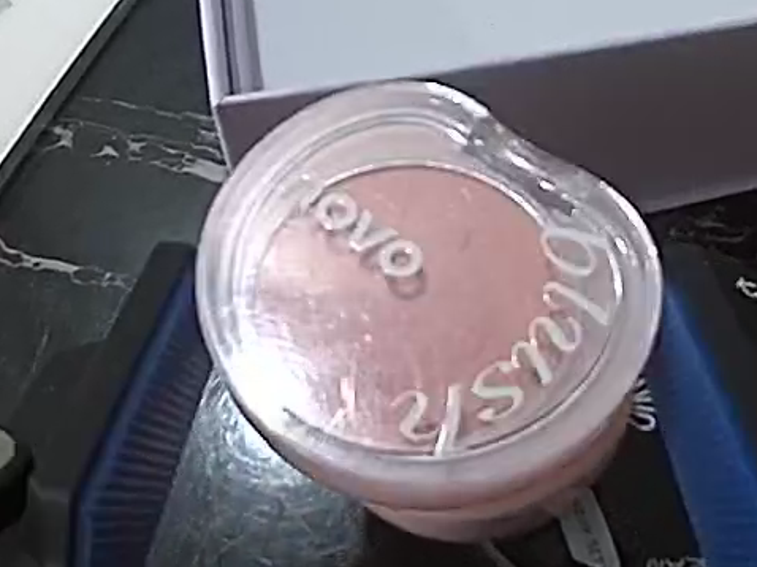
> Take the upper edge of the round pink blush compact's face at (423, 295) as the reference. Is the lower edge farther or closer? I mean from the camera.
Closer.
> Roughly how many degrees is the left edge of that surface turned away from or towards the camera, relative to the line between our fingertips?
Towards by 1°.
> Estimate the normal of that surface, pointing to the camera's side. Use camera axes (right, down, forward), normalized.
x=-0.02, y=-0.44, z=-0.90
